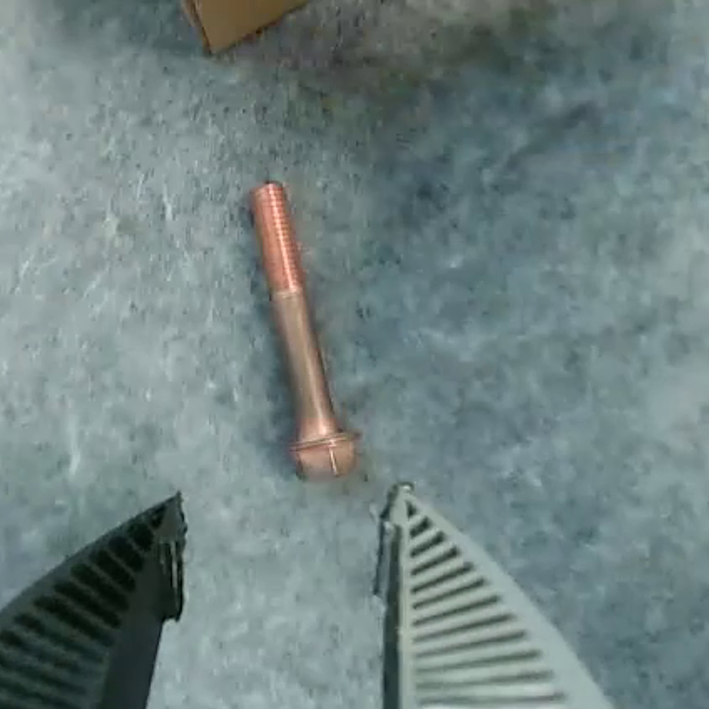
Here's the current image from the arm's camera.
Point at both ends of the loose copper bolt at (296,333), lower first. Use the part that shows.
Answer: (329,478) and (263,183)
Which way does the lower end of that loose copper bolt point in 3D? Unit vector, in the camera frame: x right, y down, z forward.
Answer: [0.22, 0.97, -0.11]
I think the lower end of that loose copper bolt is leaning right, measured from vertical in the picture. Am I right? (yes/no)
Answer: yes
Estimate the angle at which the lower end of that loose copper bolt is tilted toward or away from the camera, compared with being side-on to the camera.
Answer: 9 degrees toward the camera
